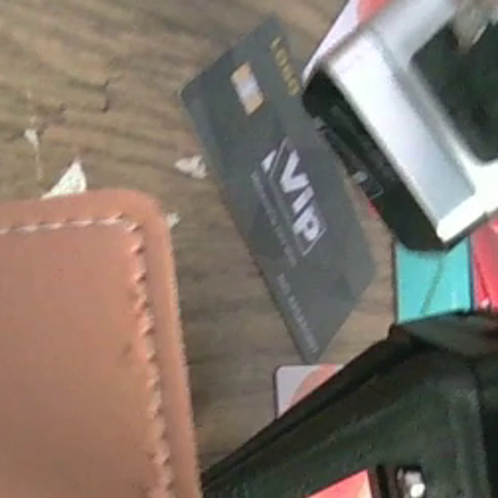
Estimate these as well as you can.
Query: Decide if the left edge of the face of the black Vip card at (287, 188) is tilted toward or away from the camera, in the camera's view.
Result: Toward the camera
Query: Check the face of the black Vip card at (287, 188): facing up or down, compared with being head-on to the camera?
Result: Up
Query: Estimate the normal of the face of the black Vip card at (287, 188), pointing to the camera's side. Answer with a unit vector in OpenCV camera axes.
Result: [0.77, -0.15, -0.62]
